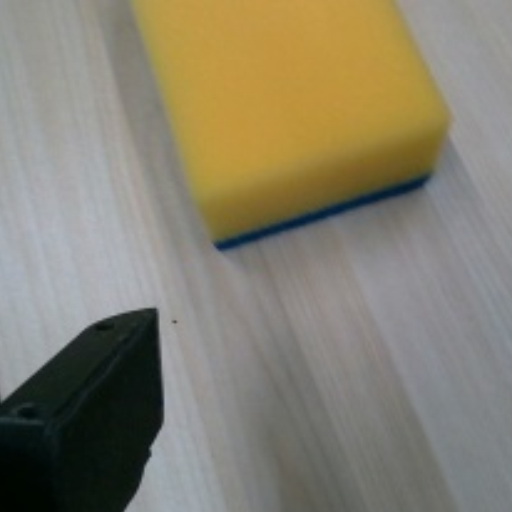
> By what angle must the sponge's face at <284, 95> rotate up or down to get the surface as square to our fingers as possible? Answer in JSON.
{"turn": "down", "degrees": 32}
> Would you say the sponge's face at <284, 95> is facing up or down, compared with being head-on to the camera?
Up
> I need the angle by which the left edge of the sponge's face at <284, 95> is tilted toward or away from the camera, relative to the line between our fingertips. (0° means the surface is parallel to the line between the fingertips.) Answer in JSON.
{"direction": "away", "degrees": 1}
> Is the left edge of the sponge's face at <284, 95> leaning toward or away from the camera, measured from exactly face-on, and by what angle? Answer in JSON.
{"direction": "away", "degrees": 4}
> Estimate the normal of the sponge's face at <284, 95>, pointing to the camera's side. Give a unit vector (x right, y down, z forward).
[-0.11, -0.32, -0.94]
